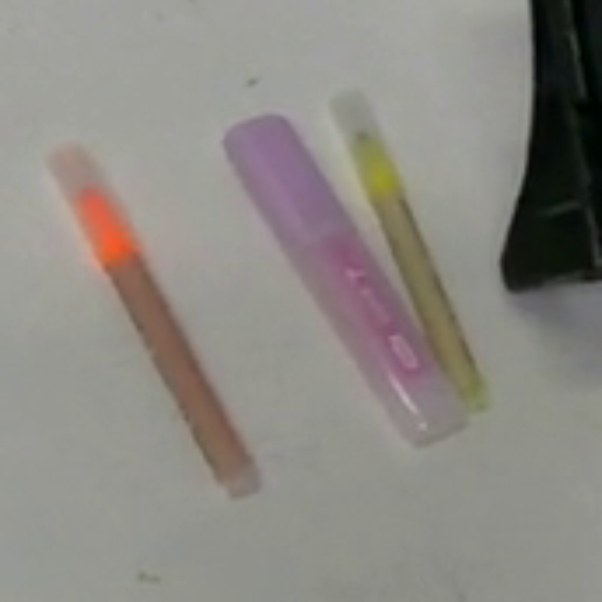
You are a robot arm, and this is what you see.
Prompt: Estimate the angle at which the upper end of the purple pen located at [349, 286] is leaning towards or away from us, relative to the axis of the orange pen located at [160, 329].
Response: towards us by 5°

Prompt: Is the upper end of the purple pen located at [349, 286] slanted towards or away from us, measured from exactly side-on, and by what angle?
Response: away from us by 17°

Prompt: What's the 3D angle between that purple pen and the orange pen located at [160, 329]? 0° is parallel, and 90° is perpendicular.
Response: 6°

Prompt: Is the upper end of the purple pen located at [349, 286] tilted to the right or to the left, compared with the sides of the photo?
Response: to the left

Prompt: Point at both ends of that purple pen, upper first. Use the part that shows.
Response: [246, 122] and [443, 438]

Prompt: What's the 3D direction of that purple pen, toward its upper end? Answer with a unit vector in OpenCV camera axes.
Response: [-0.48, -0.82, 0.30]

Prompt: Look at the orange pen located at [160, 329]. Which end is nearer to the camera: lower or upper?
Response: the lower end

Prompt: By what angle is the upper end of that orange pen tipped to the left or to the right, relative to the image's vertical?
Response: to the left by 28°

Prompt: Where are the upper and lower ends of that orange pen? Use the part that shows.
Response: [63, 150] and [249, 493]

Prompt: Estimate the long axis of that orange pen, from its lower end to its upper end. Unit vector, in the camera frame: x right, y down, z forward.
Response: [-0.42, -0.83, 0.37]

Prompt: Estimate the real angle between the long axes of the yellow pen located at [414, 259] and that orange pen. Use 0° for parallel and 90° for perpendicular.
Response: 7°

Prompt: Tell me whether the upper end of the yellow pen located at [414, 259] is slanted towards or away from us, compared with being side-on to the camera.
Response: away from us

